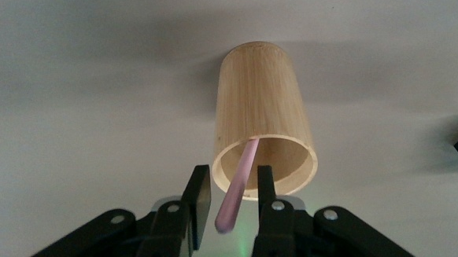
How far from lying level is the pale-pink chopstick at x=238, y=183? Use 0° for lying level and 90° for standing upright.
63 deg.
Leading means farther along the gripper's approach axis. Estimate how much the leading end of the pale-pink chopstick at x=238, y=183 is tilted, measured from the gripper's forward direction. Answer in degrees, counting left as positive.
-9
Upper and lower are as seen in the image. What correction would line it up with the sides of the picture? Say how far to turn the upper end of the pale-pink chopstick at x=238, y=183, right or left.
Turn it 19 deg left.
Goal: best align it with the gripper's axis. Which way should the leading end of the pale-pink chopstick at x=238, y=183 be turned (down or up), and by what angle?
Turn it 4 deg down.
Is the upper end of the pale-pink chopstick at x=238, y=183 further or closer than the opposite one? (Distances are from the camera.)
Further.
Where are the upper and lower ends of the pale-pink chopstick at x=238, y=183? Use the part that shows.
x=254, y=137 and x=221, y=233
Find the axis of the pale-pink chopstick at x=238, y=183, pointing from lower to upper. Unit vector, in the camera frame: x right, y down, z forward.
(0.22, -0.36, 0.91)
